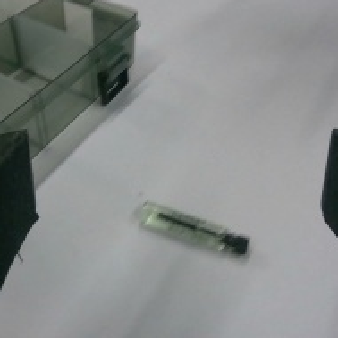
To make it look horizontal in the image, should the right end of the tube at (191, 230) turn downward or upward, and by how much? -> Turn it up by 19 deg.
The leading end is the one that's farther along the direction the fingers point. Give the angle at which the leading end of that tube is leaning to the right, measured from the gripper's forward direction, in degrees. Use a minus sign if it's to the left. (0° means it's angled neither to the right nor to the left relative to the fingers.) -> -71
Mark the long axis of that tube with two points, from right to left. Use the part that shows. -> (248, 249) and (137, 211)
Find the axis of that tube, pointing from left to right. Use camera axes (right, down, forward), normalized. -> (0.94, 0.28, -0.18)
